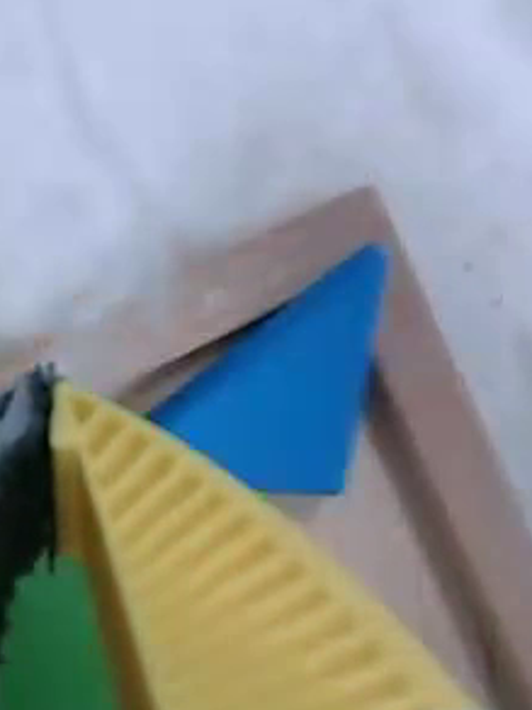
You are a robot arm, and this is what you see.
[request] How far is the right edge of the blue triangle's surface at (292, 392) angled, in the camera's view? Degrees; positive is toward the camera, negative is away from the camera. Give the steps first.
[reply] Normal (right, down, forward): [0.40, 0.05, -0.92]
Result: -25
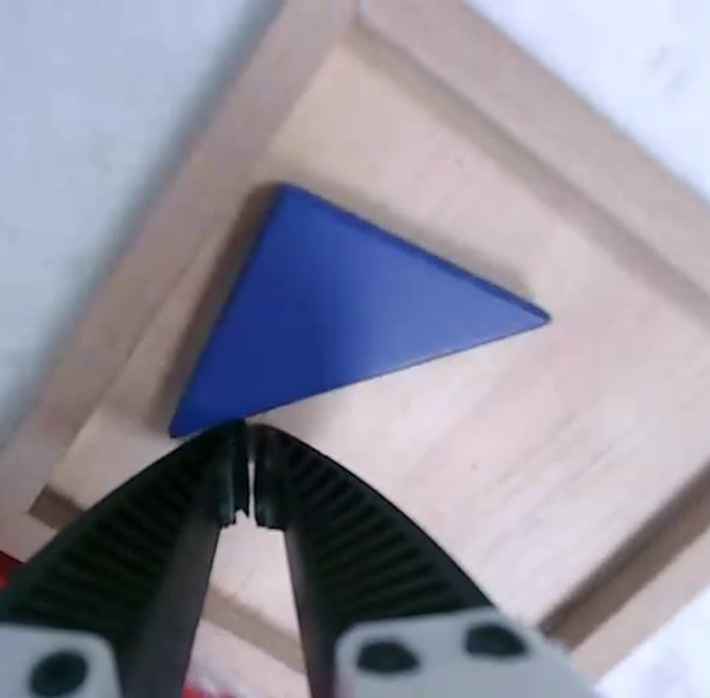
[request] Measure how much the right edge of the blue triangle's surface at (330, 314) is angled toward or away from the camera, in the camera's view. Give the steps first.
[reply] Normal (right, down, forward): [0.09, 0.37, -0.93]
Result: 4° away from the camera
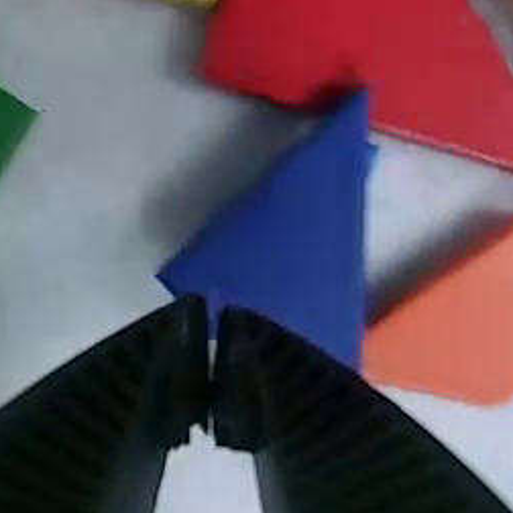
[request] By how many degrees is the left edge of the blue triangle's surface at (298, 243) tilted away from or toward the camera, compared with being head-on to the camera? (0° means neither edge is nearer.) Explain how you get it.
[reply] Normal (right, down, forward): [0.05, 0.10, -0.99]
Result: 6° toward the camera
